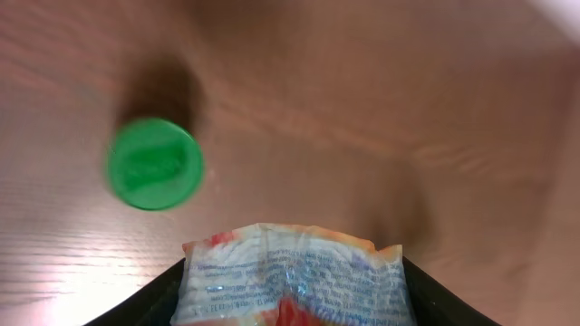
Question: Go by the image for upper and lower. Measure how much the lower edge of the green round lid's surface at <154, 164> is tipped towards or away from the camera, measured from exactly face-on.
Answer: 10° away from the camera

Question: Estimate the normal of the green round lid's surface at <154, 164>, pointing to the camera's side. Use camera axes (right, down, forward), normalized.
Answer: [0.47, 0.17, -0.87]

